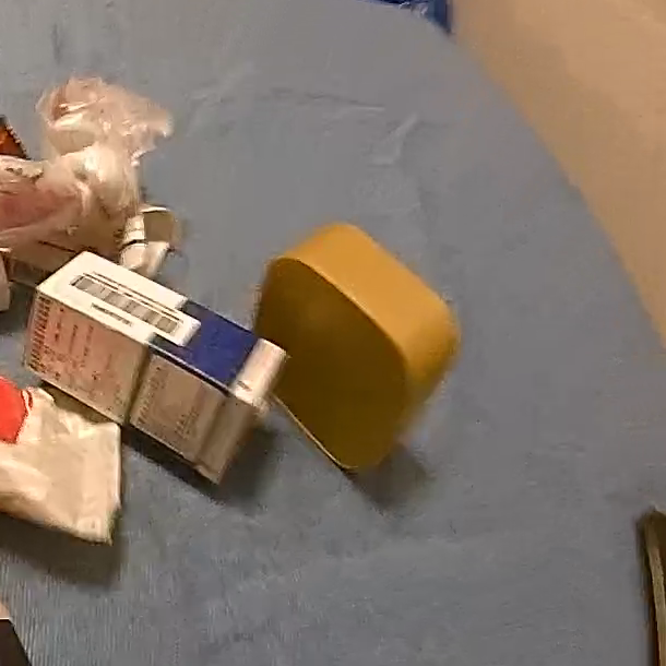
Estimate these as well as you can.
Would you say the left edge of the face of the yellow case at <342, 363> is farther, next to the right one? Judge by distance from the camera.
yep

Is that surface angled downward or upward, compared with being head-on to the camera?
downward

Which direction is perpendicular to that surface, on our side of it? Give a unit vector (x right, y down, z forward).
[-0.54, 0.42, -0.73]

